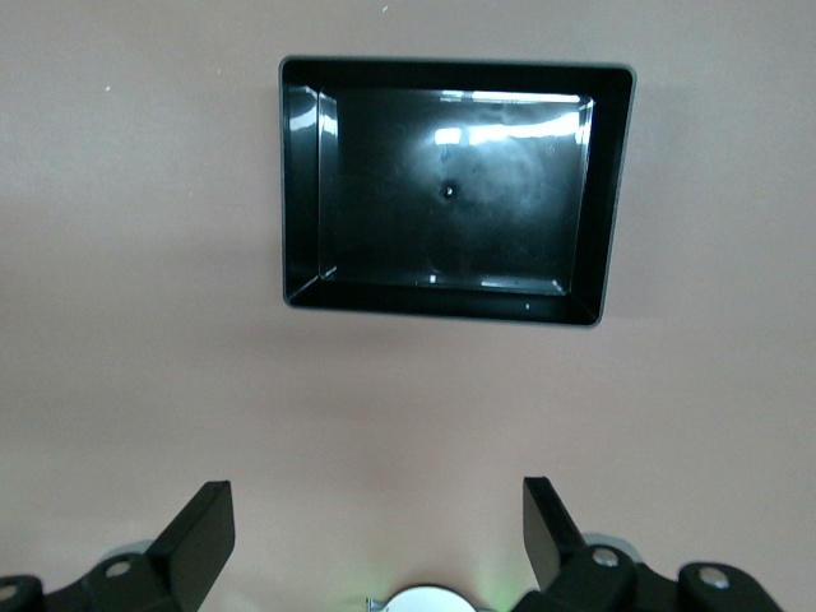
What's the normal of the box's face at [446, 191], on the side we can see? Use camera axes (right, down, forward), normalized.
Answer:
[-0.11, 0.25, -0.96]
